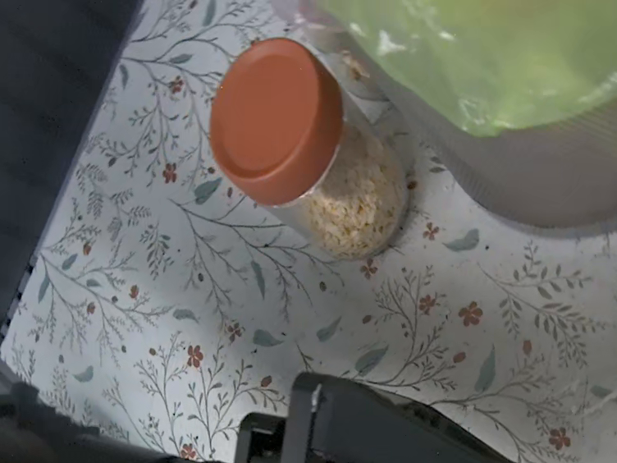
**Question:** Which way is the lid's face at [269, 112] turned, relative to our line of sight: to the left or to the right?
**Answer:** To the left

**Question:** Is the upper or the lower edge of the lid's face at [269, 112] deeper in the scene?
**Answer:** The upper edge

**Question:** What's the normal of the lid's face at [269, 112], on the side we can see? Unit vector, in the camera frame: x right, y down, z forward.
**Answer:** (-0.59, -0.36, -0.72)

